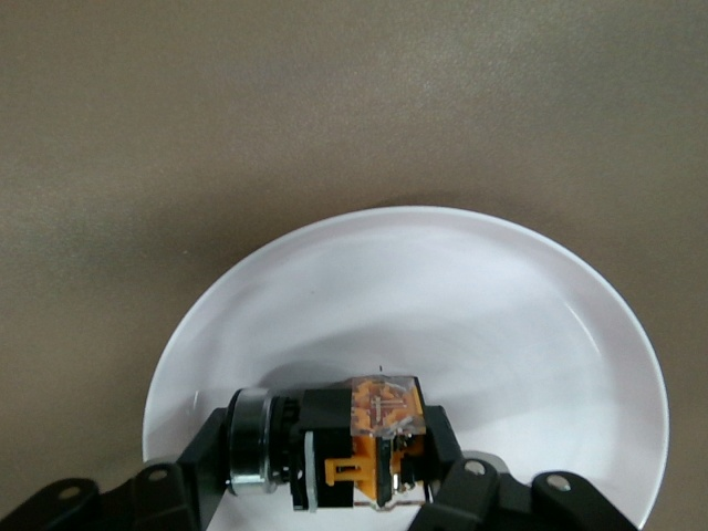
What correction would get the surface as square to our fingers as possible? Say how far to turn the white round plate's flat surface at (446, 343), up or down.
Turn it up by 10°.
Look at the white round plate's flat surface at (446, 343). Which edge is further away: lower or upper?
The lower edge.
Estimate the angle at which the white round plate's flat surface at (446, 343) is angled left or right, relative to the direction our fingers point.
Left by 2°.
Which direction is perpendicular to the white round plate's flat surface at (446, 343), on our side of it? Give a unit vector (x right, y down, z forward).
x=-0.02, y=0.28, z=-0.96
